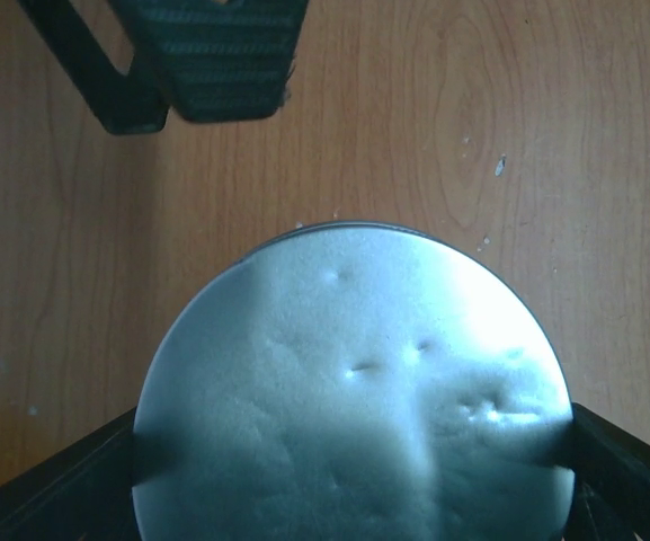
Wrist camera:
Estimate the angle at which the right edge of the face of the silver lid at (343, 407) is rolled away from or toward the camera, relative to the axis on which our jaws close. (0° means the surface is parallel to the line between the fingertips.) 1 degree away from the camera
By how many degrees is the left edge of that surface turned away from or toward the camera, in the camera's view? 1 degree away from the camera
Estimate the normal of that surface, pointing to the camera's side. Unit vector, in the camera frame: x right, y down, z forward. x=-0.05, y=-0.09, z=-0.99
